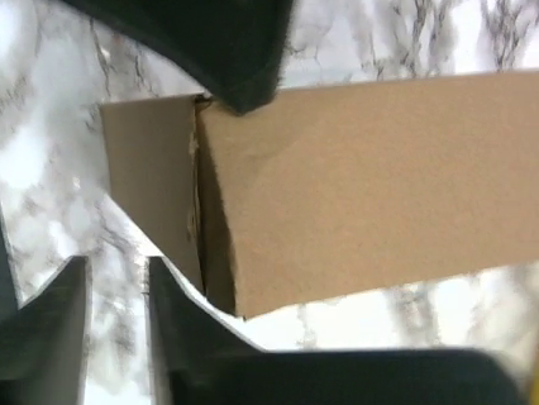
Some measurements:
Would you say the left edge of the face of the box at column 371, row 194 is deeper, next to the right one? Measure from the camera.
no
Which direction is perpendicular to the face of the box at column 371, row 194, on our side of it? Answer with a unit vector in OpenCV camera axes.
(0.46, -0.02, -0.89)
